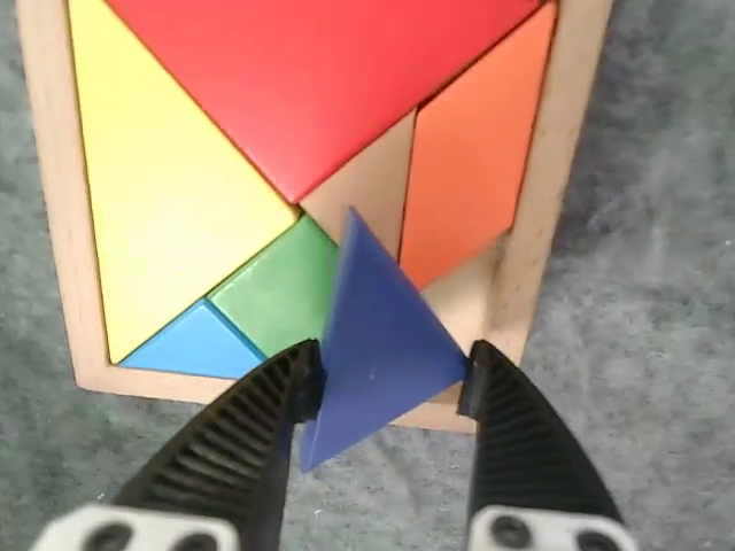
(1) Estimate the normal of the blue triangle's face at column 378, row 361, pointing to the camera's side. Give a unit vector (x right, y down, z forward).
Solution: (0.02, 0.48, -0.87)
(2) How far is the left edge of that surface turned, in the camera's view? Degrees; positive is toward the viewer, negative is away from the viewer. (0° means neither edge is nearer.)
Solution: 3
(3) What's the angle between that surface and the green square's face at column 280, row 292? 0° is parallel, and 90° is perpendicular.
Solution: 7 degrees.
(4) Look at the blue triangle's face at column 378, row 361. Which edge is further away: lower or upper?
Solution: Lower.
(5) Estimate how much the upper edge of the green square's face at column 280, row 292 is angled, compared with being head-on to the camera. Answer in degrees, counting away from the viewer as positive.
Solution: -26
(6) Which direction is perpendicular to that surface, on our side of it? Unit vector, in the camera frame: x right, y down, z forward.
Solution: (-0.06, 0.40, -0.91)
